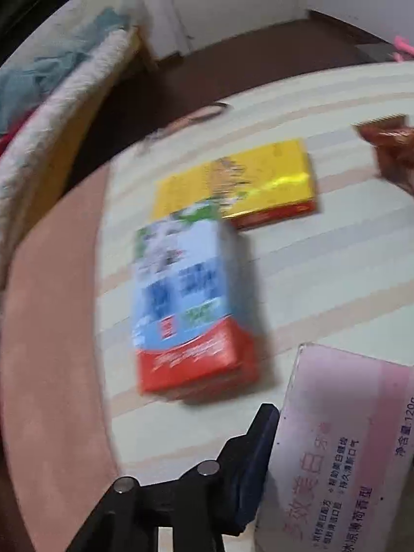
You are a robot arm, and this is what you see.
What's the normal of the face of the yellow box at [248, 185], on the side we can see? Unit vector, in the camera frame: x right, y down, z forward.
x=-0.43, y=-0.39, z=-0.81
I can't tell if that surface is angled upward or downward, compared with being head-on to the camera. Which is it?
up
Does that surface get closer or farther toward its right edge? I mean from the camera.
closer
